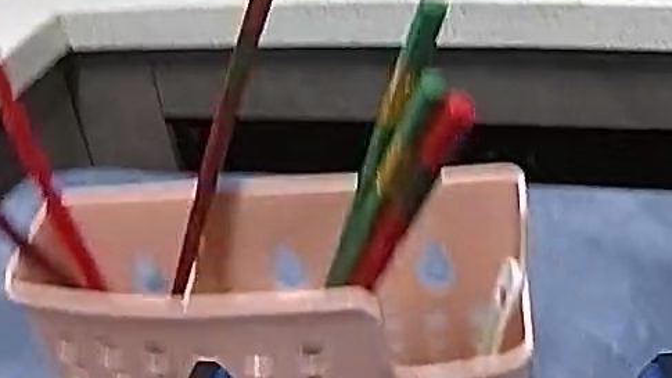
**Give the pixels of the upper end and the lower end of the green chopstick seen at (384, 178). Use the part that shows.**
(440, 72) and (329, 285)

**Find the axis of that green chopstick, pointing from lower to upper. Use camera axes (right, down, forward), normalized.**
x=0.31, y=-0.67, z=-0.68

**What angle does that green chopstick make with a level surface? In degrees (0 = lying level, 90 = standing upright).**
62°.

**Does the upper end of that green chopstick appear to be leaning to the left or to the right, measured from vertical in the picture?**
Right.

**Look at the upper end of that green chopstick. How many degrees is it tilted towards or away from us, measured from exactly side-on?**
Towards by 42°.

